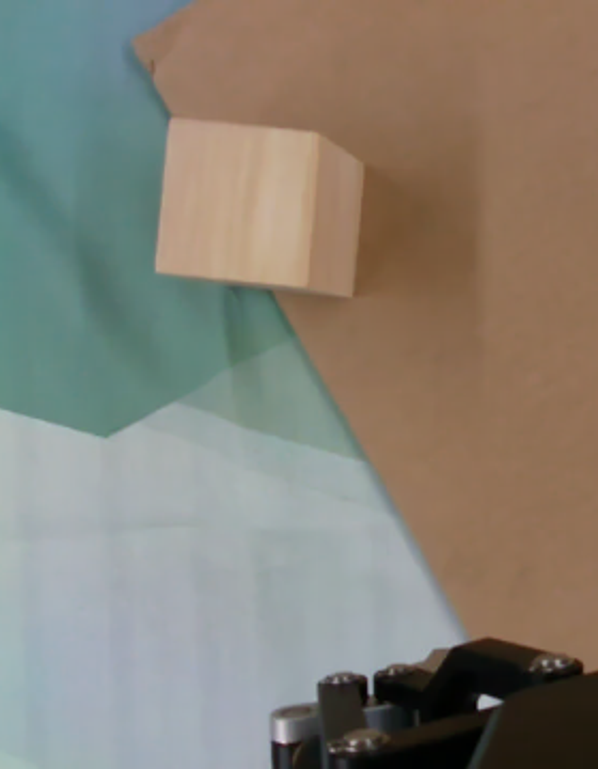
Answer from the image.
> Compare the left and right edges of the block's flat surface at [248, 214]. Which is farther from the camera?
Left
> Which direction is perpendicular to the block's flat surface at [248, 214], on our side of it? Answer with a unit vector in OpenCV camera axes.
(-0.33, -0.01, -0.94)
